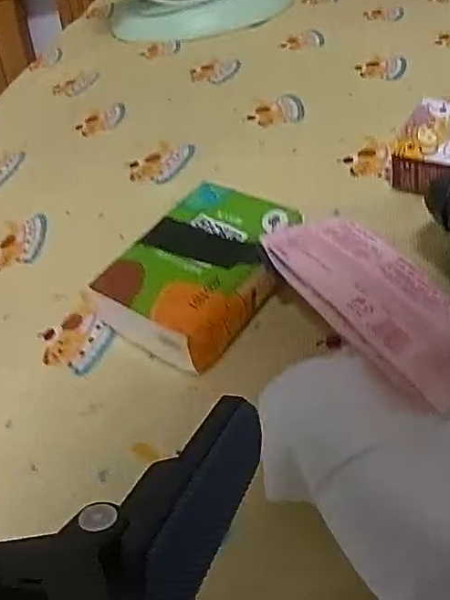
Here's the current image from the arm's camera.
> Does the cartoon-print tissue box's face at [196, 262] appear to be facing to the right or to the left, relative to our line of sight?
Left.
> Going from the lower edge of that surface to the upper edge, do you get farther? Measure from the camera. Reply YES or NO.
YES
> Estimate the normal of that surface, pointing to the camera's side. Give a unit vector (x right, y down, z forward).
[-0.15, -0.71, -0.69]
